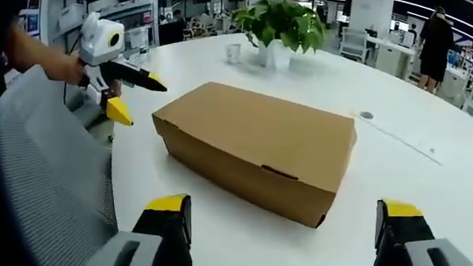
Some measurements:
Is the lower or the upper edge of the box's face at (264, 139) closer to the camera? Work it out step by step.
Normal (right, down, forward): x=-0.07, y=-0.80, z=-0.60
Result: Lower

